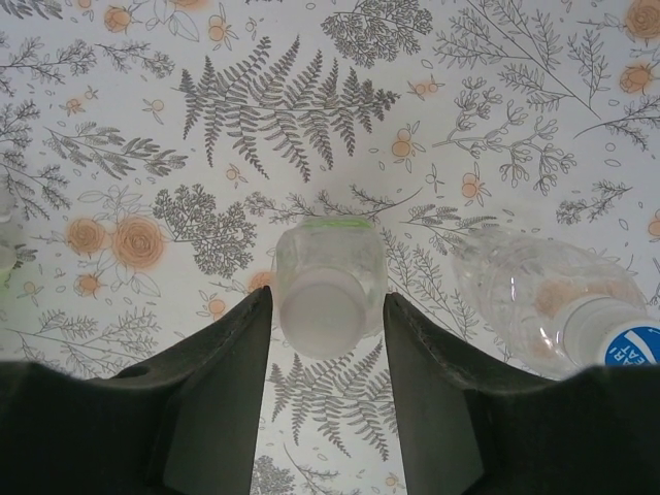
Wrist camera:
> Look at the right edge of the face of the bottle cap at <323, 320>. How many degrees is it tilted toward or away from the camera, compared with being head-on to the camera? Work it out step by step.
Normal (right, down, forward): x=-0.02, y=0.39, z=-0.92
Result: 3 deg toward the camera
